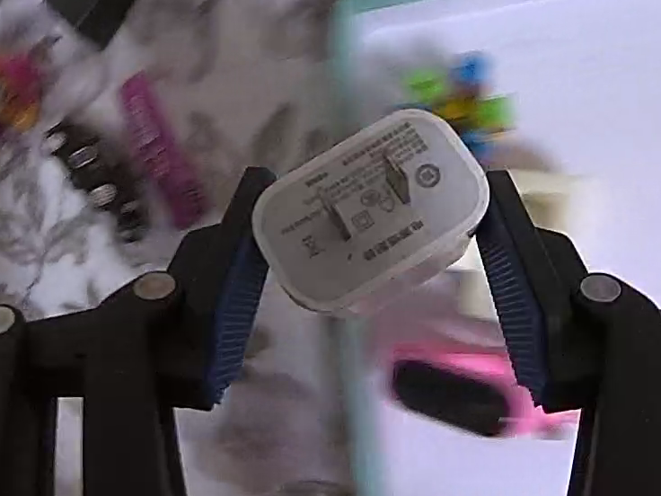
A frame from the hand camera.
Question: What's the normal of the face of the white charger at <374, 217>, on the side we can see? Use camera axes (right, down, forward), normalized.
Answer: (-0.03, 0.00, -1.00)

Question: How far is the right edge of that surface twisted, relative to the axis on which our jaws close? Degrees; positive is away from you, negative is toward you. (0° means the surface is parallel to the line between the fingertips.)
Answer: 2

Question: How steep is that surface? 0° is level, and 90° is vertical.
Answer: 17°

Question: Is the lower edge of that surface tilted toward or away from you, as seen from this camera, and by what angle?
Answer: Toward me by 3°

